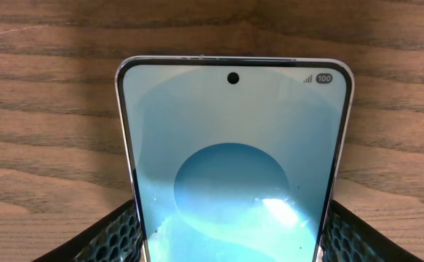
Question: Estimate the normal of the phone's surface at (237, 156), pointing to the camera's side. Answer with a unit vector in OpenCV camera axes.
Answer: [-0.09, 0.38, -0.92]

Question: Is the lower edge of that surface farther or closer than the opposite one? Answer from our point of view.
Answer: farther

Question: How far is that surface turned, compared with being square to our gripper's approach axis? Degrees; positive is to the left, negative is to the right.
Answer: 1

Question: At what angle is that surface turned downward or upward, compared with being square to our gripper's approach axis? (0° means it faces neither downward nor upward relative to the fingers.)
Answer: 4 degrees up

